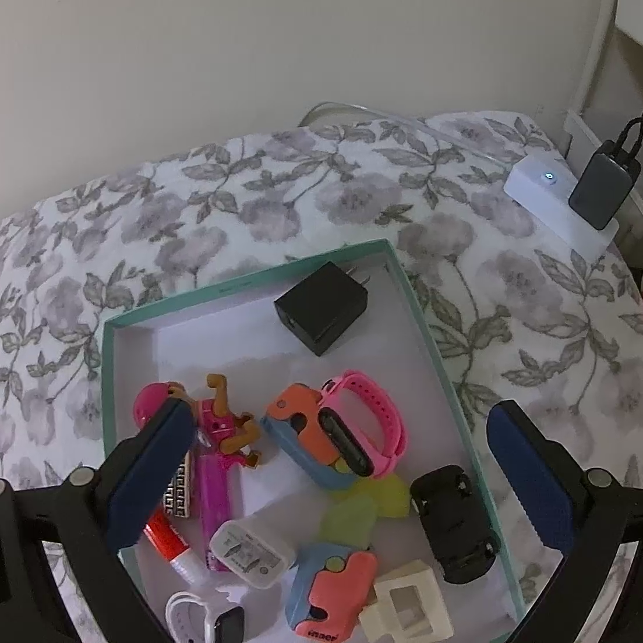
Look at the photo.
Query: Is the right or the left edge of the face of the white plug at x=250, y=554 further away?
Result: The left edge
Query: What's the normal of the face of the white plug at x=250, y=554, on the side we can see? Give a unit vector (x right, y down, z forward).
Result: (-0.10, -0.41, -0.91)
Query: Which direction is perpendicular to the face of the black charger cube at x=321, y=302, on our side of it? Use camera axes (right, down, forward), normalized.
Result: (-0.06, -0.41, -0.91)
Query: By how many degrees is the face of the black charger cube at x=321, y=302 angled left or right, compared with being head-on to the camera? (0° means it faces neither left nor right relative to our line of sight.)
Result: Left by 4 degrees
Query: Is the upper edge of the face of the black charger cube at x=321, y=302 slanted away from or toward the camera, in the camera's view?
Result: Away from the camera
